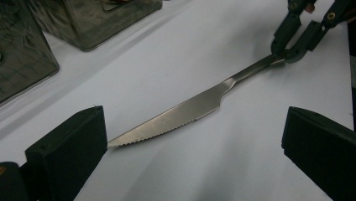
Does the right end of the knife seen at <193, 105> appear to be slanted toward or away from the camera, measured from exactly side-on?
Away from the camera.
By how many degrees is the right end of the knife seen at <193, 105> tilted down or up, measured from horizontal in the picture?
30 degrees up.
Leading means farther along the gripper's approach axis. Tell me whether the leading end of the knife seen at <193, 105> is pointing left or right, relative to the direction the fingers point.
Right.
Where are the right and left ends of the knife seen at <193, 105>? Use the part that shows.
<281, 55> and <111, 152>
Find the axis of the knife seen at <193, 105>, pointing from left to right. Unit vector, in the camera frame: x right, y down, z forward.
[0.81, -0.44, 0.38]
